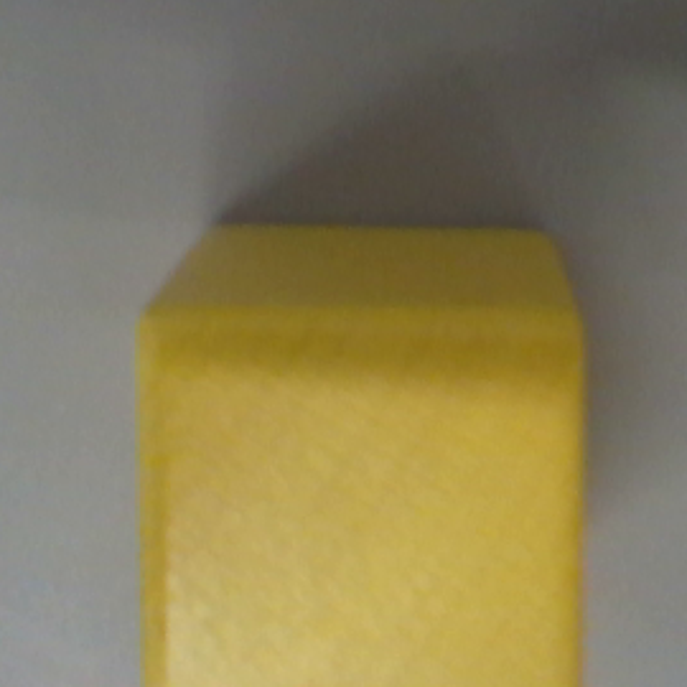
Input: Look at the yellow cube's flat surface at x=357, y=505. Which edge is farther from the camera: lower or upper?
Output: Lower
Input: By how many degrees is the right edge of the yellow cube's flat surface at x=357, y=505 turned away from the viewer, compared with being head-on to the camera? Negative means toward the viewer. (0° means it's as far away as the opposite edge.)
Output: -3
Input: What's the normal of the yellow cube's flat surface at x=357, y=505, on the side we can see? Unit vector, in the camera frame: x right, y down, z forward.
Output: [-0.06, 0.25, -0.97]
